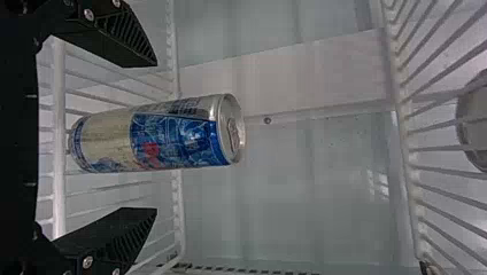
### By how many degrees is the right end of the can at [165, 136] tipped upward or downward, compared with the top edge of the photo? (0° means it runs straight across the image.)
7 degrees up

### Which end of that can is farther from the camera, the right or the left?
left

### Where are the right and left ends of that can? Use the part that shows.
[244, 126] and [69, 149]

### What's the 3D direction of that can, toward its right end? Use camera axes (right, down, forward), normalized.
(0.95, -0.11, -0.29)

